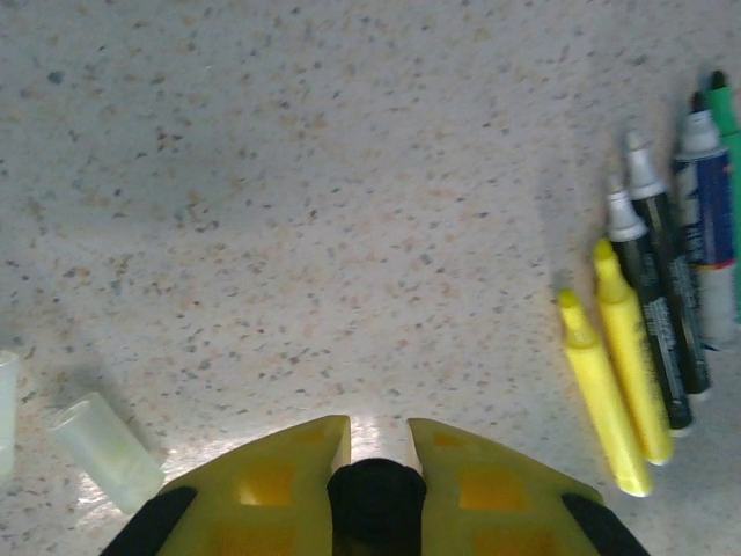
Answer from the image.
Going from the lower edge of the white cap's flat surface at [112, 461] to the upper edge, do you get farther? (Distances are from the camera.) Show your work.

Normal (right, down, forward): [0.34, 0.34, -0.88]
Result: no

